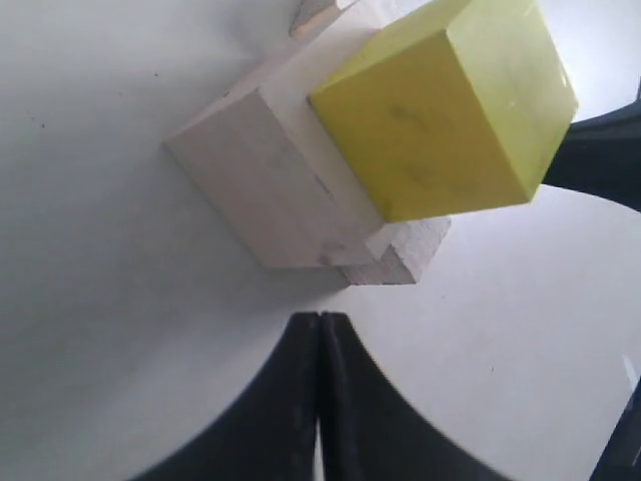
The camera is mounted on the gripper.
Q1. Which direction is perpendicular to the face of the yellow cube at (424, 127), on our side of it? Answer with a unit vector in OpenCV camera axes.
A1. x=-0.64, y=0.49, z=-0.60

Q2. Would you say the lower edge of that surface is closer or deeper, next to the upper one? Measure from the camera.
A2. Deeper.

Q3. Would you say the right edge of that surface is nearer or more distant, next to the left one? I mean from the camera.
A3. Nearer.

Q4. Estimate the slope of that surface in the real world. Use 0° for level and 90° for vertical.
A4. 89 deg.

